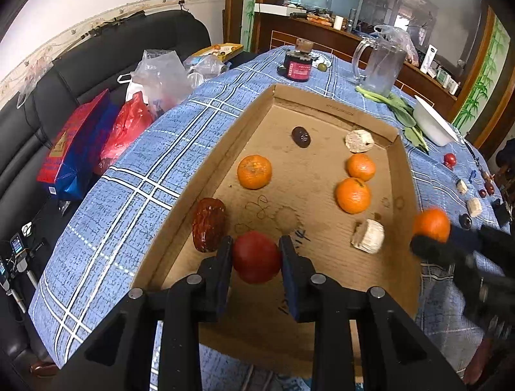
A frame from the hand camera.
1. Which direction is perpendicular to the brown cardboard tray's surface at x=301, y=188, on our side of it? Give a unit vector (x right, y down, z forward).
x=0.09, y=-0.54, z=-0.83
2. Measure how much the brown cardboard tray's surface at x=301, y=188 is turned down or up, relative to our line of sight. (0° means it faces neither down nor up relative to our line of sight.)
up by 37°
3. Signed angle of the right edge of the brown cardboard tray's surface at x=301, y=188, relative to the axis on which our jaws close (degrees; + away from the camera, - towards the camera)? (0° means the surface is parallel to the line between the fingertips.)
4
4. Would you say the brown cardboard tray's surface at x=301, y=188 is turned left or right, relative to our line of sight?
right
